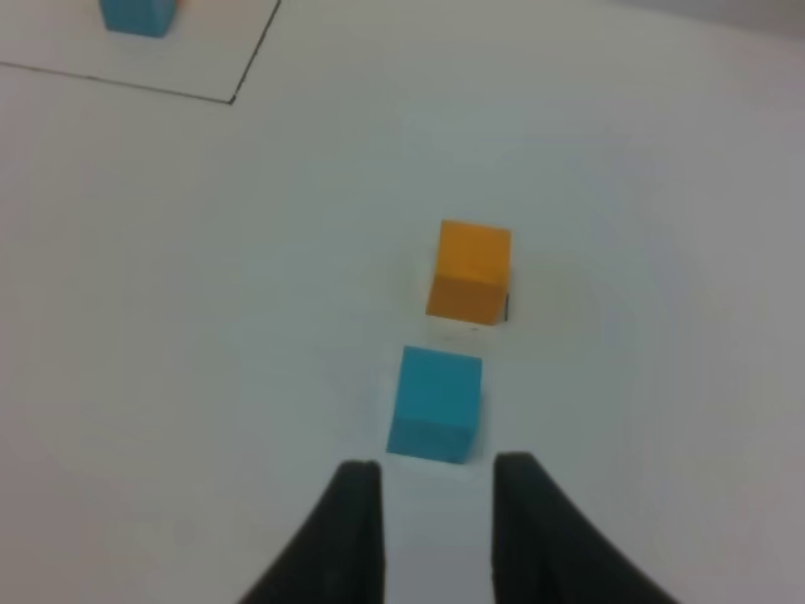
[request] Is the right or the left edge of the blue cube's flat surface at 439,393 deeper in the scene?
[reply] the right edge
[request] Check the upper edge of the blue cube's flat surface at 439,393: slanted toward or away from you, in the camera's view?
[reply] away from me
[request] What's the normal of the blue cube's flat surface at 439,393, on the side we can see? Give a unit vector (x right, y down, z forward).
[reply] x=0.10, y=-0.53, z=-0.84
